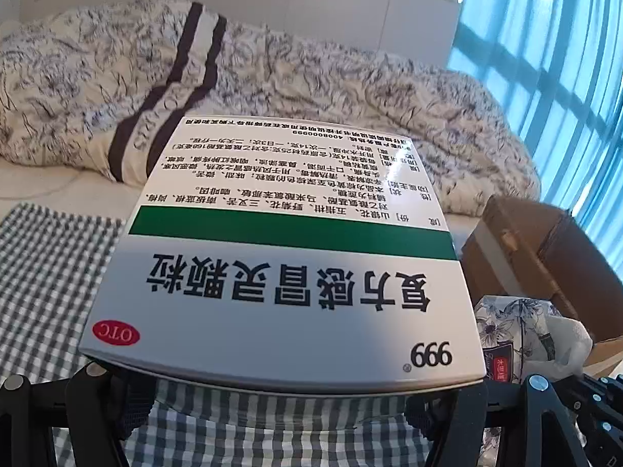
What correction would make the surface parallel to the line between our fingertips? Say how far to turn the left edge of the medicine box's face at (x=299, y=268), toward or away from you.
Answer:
Turn it 2° away from me
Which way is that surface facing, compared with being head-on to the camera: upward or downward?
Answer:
Upward
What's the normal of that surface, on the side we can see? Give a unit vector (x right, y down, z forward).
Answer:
(0.15, -0.60, -0.79)
